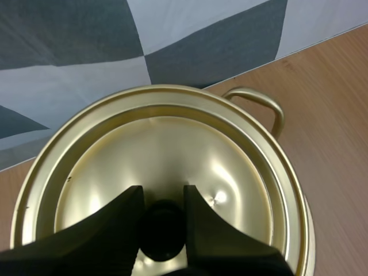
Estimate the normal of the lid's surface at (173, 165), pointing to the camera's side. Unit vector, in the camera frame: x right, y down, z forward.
(0.01, -0.17, -0.99)
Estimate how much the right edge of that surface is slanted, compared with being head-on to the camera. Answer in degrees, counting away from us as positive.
-2
